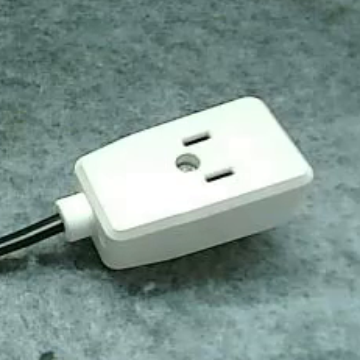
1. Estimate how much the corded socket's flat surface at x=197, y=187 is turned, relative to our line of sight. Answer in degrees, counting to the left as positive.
-9
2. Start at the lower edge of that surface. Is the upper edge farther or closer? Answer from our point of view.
farther
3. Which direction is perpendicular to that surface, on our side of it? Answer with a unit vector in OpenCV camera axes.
(0.11, -0.58, -0.81)
